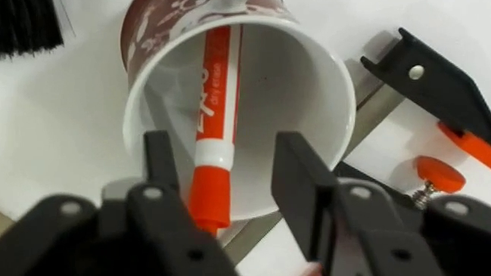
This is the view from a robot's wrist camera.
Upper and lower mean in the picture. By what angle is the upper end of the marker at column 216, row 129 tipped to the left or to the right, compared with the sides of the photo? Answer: Right by 6 degrees.
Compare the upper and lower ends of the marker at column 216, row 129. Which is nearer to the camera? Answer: Lower.
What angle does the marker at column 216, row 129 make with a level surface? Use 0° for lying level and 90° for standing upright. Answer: 41 degrees.
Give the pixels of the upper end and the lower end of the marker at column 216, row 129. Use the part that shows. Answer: column 226, row 26 and column 206, row 234
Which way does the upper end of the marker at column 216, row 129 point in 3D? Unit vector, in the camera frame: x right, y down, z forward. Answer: x=0.09, y=-0.98, z=0.19
